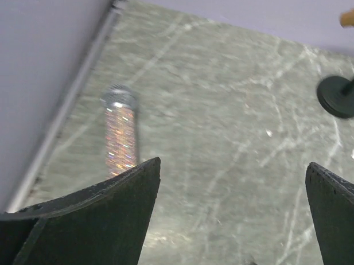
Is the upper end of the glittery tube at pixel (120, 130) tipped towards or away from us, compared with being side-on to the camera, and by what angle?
27 degrees away
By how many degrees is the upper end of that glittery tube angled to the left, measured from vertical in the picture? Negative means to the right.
3
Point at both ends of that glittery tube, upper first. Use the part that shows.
(118, 84) and (123, 175)
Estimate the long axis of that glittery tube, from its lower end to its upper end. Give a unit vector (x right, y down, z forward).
(-0.12, -0.90, 0.42)
